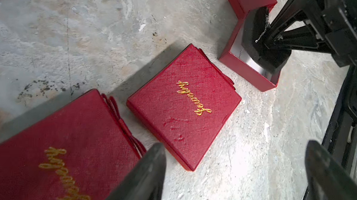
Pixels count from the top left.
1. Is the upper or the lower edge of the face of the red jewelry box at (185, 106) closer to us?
The lower edge
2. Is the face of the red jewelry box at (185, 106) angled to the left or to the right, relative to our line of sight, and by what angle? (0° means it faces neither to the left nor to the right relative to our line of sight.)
15° to the right
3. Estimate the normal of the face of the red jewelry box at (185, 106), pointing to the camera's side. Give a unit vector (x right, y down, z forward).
(0.23, -0.19, -0.96)
